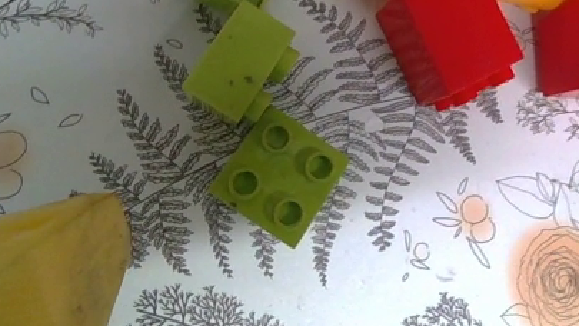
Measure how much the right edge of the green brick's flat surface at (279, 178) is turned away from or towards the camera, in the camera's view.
4° away
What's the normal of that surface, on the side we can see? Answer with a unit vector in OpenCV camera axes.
[0.08, 0.00, -1.00]
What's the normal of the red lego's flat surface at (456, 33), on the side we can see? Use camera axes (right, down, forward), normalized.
[0.07, 0.00, -1.00]
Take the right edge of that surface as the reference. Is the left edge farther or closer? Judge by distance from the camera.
closer
